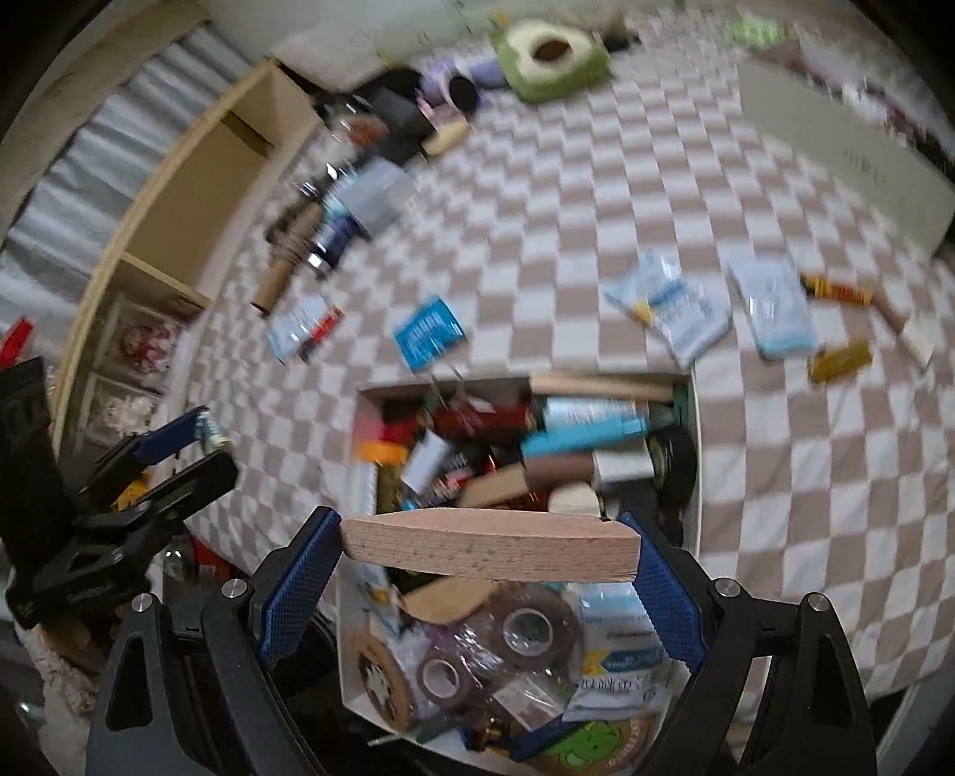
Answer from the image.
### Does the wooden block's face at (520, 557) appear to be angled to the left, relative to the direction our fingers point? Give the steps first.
Normal (right, down, forward): x=-0.15, y=0.01, z=-0.99
Fingers: x=0.01, y=-0.20, z=0.98
Result: Yep.

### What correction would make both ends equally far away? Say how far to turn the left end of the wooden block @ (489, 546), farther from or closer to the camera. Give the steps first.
Ends: left (340, 531); right (639, 546)
Axis, right to left (right, down, forward): x=-0.99, y=0.00, z=0.15
Result: Turn it 7° closer to the camera.

